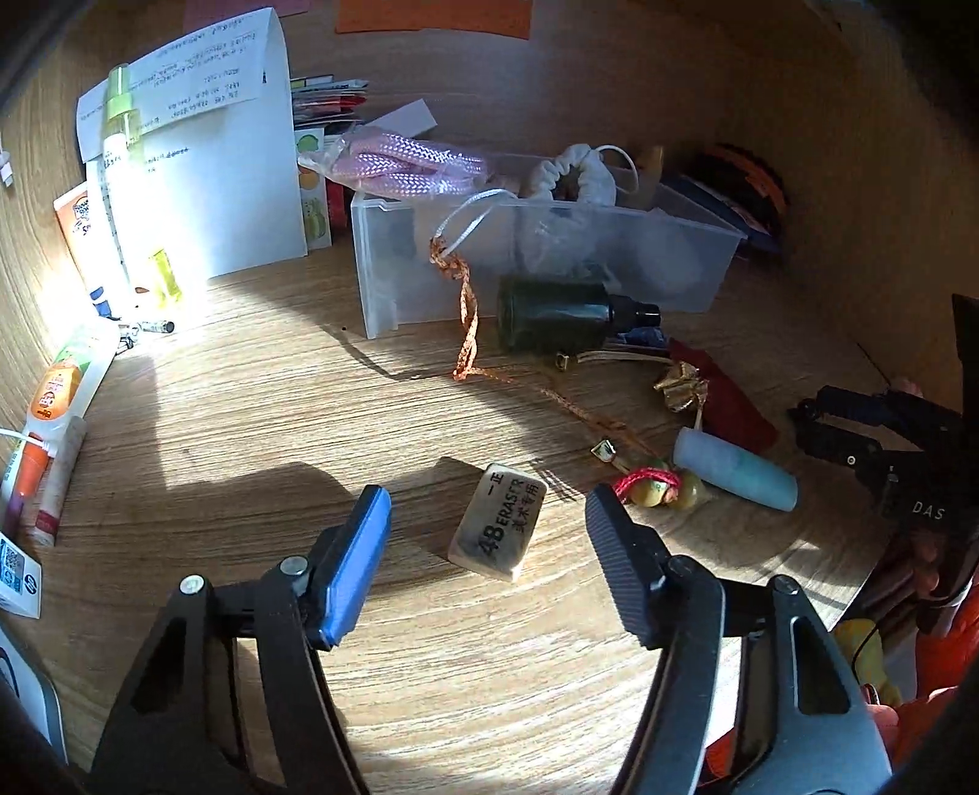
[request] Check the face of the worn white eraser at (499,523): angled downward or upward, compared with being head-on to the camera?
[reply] up
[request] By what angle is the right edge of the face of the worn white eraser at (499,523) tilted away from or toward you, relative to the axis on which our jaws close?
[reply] away by 1 degree
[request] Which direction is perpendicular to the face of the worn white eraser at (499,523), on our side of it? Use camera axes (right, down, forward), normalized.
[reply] (0.04, -0.70, -0.71)
